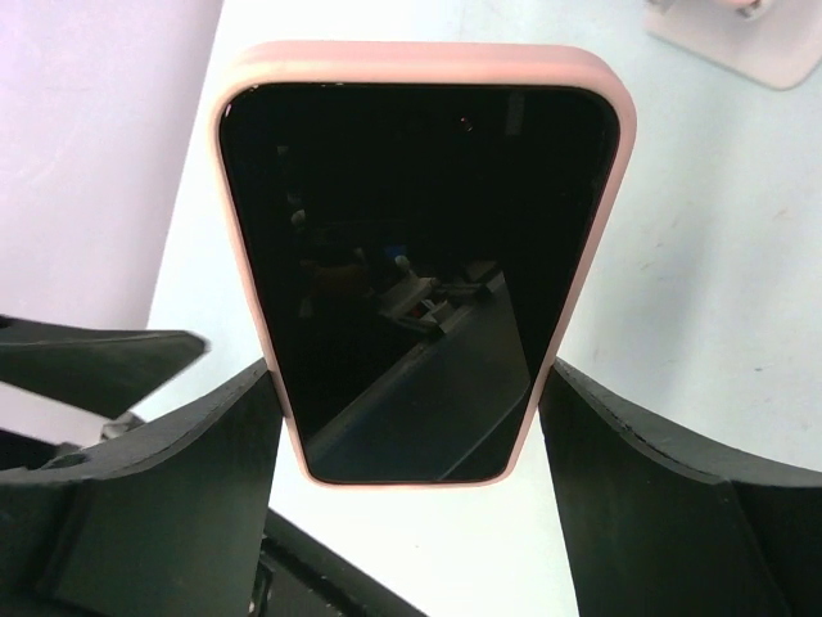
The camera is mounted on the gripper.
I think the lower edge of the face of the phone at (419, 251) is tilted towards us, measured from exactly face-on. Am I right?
no
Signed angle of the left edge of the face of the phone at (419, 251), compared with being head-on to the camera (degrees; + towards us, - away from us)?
4
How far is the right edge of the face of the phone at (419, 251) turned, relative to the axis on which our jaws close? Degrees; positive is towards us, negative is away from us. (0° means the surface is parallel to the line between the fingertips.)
-3
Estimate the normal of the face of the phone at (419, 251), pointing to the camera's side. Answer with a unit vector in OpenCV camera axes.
[0.05, 0.71, -0.71]
